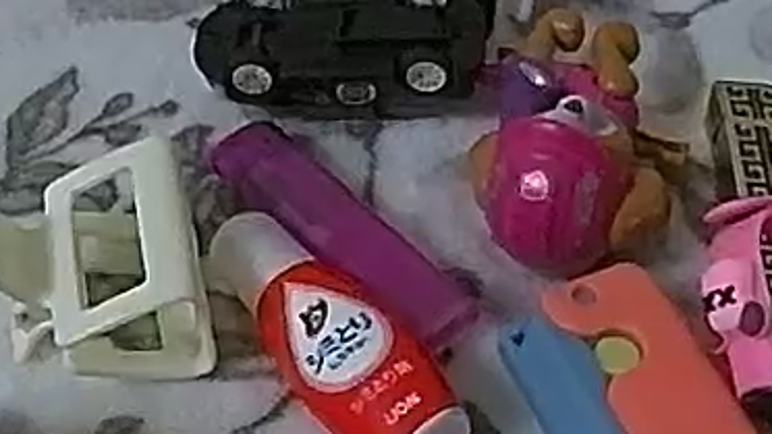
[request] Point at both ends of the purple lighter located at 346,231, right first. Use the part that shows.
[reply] 468,333 and 222,131
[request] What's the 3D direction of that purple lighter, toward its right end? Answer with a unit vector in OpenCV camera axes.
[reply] (0.68, 0.55, -0.48)
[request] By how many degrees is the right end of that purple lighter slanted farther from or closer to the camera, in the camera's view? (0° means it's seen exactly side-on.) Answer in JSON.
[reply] {"direction": "closer", "degrees": 30}
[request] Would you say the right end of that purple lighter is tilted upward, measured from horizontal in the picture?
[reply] Nope
